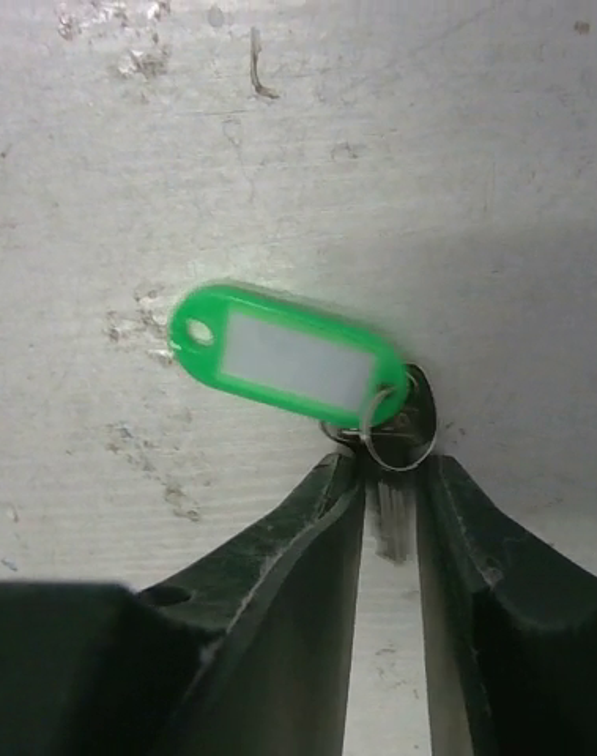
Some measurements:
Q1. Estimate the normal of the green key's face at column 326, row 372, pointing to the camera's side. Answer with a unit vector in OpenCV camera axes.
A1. [-0.26, 0.40, -0.88]

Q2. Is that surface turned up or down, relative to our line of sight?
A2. down

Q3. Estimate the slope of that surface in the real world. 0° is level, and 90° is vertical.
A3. 6 deg

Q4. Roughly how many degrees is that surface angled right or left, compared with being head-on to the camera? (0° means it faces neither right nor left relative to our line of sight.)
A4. 14 deg left

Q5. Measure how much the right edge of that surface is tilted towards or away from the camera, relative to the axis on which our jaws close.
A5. 8 deg towards

